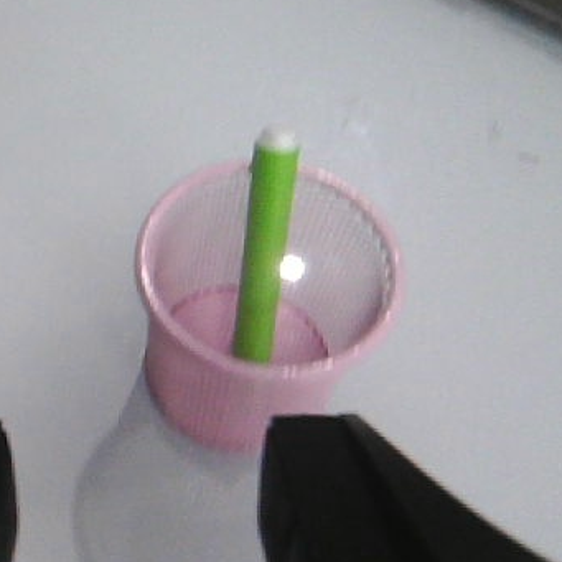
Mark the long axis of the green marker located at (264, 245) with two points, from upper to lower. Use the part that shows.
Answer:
(277, 127) and (251, 361)
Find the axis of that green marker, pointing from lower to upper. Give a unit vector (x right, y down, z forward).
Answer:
x=0.11, y=-0.85, z=-0.52
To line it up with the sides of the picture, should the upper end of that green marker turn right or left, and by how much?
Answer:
turn it 6 deg left
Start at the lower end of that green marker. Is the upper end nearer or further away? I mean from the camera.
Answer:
nearer
